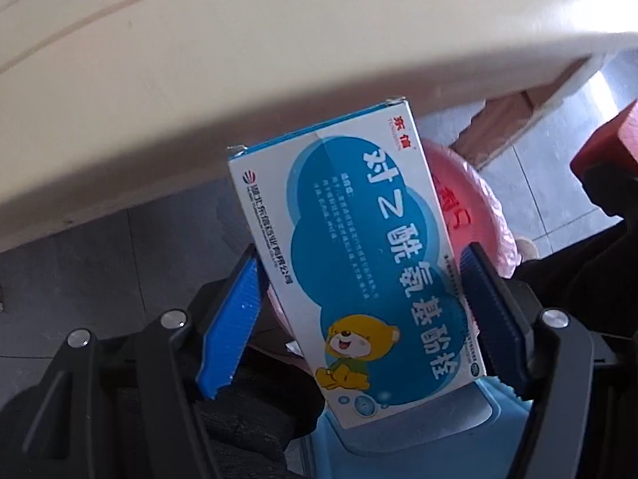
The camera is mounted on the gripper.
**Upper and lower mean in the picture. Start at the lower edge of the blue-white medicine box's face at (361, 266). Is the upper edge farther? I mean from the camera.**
No

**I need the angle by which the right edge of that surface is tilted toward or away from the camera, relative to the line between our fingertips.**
Away by 6°

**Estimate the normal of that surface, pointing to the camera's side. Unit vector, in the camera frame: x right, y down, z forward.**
[-0.02, 0.20, -0.98]

